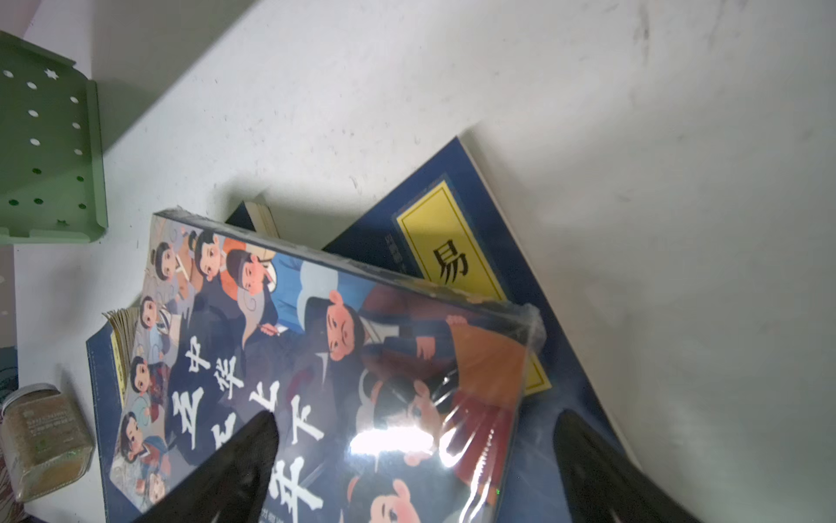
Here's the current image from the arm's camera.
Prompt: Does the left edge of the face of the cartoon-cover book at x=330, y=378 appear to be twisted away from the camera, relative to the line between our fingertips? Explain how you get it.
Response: Normal (right, down, forward): (-0.43, -0.01, -0.90)
Line between the fingertips: (1.00, 0.00, 0.02)
Result: Yes

